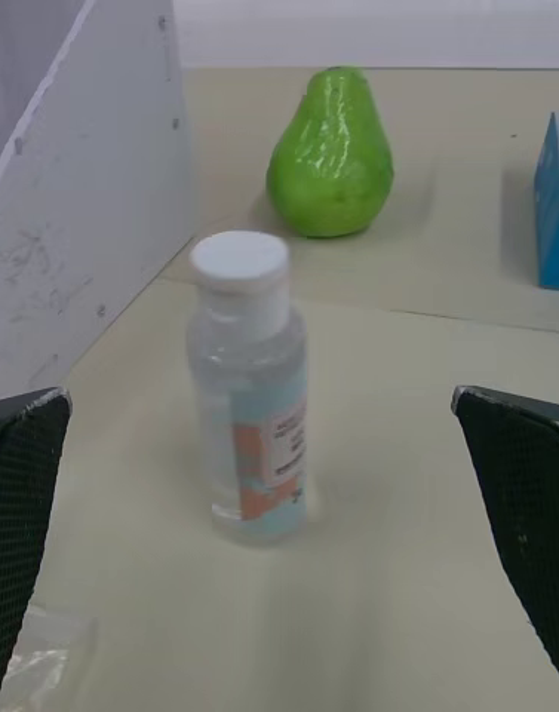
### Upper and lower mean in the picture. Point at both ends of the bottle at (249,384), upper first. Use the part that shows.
(238,231) and (260,542)

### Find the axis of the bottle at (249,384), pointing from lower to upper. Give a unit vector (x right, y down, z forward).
[-0.03, -0.83, -0.55]

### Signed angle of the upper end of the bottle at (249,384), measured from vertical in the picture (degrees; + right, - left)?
-4

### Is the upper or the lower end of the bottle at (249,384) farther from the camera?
Lower

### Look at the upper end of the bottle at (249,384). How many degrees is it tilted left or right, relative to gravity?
0 degrees

